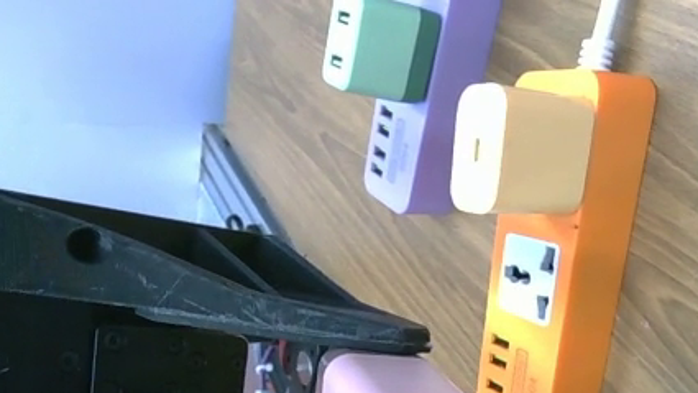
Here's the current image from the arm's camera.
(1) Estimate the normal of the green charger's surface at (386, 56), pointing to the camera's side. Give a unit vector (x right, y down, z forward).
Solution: [0.42, 0.35, -0.84]
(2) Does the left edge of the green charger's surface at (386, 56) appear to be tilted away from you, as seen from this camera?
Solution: No.
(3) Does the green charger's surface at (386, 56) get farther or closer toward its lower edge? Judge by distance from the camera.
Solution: Farther.
